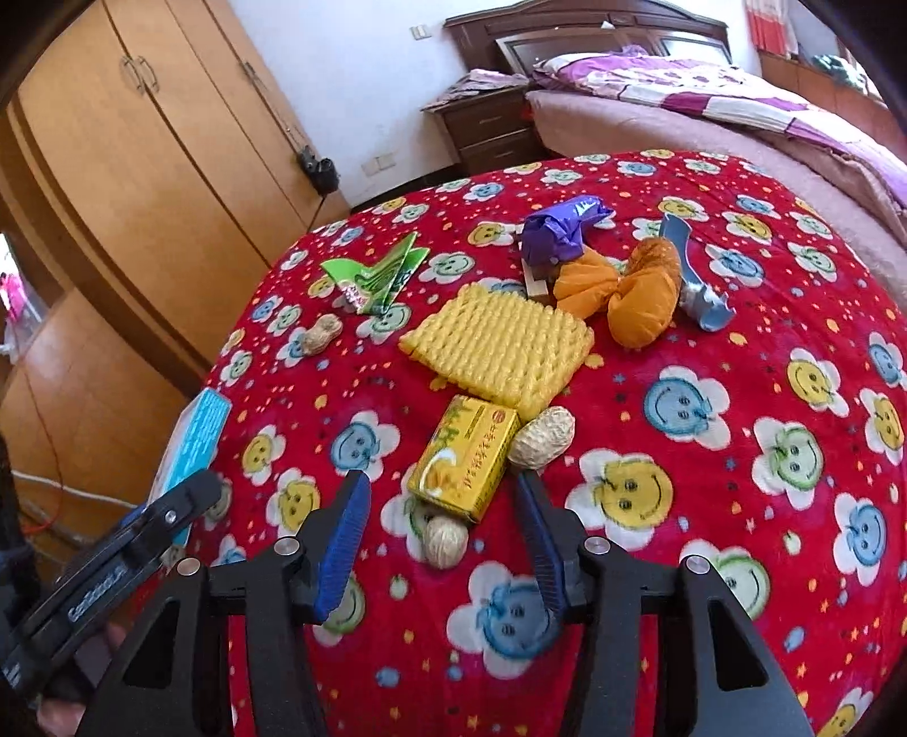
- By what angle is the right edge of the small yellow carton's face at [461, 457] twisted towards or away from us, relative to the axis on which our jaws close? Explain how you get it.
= Normal (right, down, forward): x=-0.28, y=-0.60, z=-0.75
Line between the fingertips: x=1.00, y=0.00, z=0.02
Result: 17 degrees towards us
